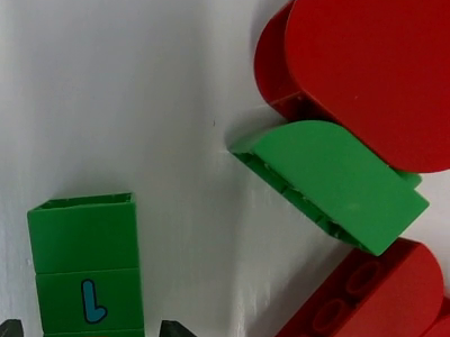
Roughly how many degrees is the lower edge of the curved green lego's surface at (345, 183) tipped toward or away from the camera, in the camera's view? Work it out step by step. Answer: Normal (right, down, forward): (0.17, 0.05, -0.98)
Result: Away by 6°
